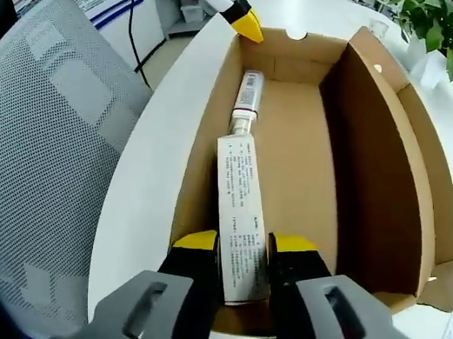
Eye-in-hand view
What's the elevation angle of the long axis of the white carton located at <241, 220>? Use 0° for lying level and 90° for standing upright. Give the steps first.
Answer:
Ends: upper <236, 135>; lower <247, 304>
Axis, lower to upper (right, down, forward): x=-0.03, y=-0.92, z=0.38
Up: x=-0.10, y=-0.43, z=-0.90
Result: 3 degrees
